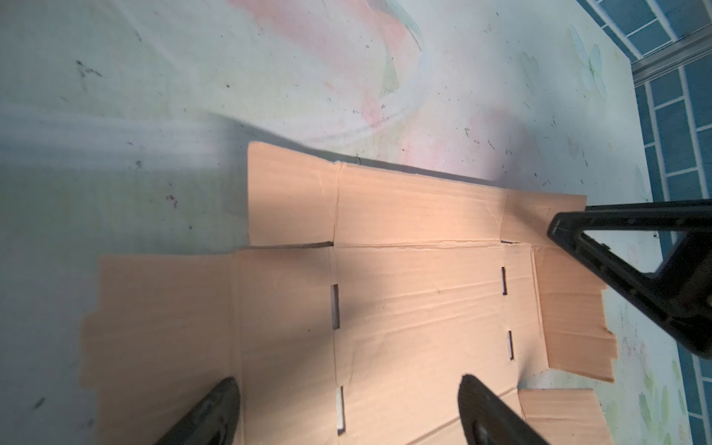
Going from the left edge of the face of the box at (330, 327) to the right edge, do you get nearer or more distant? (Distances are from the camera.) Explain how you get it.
Normal (right, down, forward): x=0.51, y=-0.15, z=-0.85
Result: more distant
